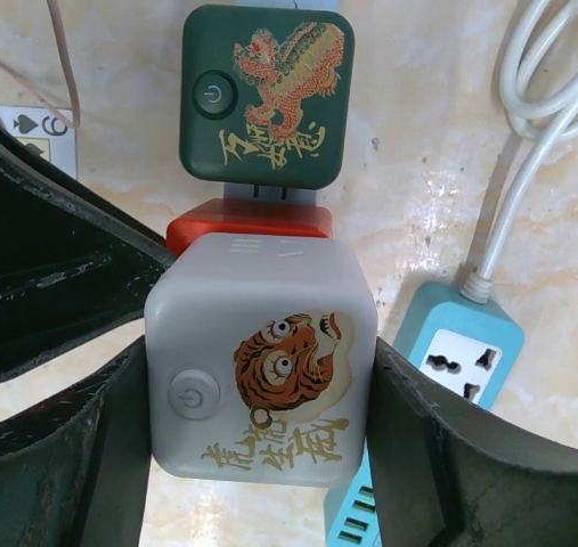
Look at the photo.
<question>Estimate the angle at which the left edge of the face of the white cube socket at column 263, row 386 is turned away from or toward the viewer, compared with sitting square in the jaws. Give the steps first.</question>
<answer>Normal (right, down, forward): (0.01, 0.23, -0.97)
Line between the fingertips: (1.00, 0.01, 0.04)
Result: Away by 1°.</answer>
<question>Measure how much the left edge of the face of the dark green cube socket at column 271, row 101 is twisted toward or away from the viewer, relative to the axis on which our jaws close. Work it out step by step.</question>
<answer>Normal (right, down, forward): (-0.05, 0.24, -0.97)
Line between the fingertips: (1.00, 0.01, 0.04)
Result: Away by 5°.</answer>
